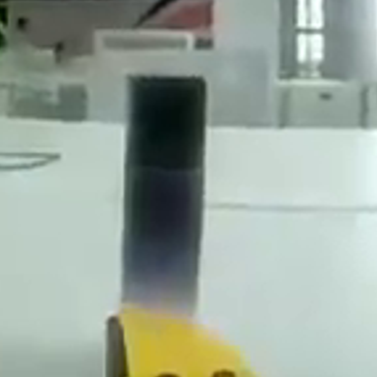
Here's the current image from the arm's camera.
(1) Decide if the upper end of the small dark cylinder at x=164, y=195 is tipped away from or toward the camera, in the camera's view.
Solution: Toward the camera
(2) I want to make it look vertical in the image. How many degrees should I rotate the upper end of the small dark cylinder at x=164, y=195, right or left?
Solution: Turn it left by 3°
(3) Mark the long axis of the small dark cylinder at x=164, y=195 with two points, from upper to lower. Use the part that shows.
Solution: x=169, y=77 and x=156, y=311
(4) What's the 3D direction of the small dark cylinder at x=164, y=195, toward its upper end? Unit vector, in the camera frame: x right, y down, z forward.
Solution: (0.05, -0.98, -0.18)
